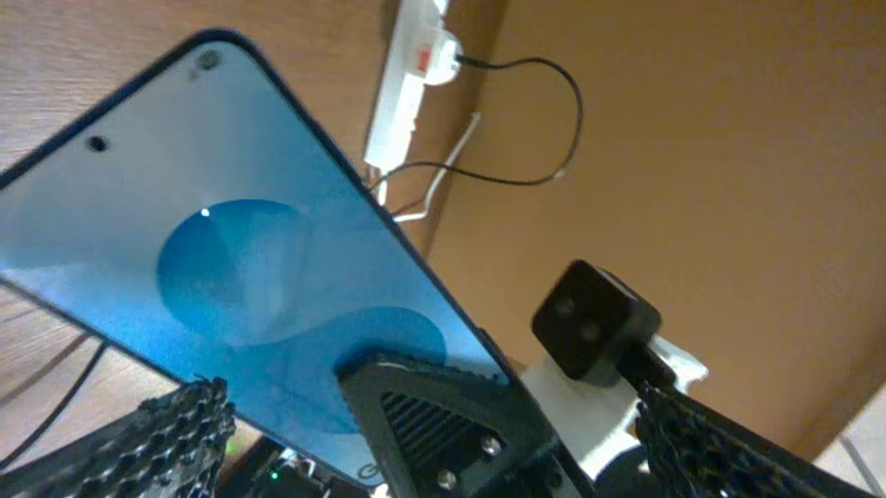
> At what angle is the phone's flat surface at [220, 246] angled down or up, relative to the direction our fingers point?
Down by 5 degrees
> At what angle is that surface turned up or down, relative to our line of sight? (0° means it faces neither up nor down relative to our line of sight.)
Down by 28 degrees
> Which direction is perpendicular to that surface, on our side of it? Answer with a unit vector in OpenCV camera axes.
(0.38, 0.48, -0.79)
